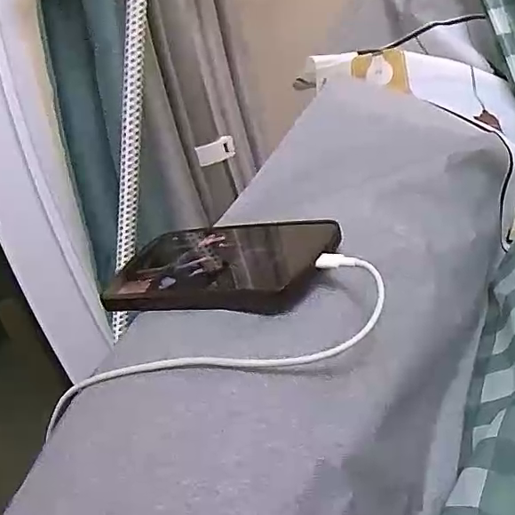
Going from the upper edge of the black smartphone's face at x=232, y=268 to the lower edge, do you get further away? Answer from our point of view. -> No.
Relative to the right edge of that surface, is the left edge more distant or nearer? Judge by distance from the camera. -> More distant.
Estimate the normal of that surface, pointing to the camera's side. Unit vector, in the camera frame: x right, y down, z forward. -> x=-0.32, y=-0.84, z=-0.44
